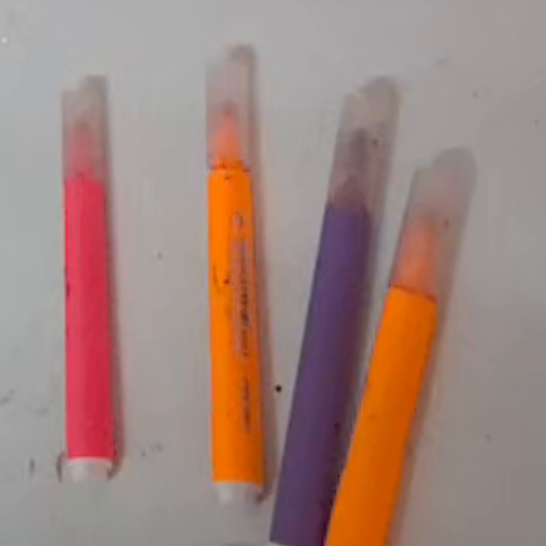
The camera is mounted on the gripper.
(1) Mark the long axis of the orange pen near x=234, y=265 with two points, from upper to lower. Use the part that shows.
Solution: x=226, y=48 and x=242, y=501
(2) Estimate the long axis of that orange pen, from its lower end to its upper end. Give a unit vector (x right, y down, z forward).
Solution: (-0.04, -0.93, 0.37)
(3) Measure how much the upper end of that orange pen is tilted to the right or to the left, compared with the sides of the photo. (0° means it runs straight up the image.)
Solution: To the left by 2 deg
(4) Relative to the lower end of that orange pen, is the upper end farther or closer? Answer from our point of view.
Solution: Farther
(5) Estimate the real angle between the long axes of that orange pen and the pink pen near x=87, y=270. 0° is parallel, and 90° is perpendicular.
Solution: 4 deg
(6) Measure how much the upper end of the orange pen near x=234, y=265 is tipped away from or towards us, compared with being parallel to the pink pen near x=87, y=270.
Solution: Towards us by 1 deg
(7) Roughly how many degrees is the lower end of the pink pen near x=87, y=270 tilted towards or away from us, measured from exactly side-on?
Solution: Towards us by 24 deg
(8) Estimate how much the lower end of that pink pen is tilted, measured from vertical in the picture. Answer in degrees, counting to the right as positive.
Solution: 1
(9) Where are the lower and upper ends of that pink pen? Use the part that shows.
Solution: x=92, y=478 and x=83, y=78
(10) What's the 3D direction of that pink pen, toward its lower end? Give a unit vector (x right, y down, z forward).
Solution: (0.10, 0.92, -0.39)
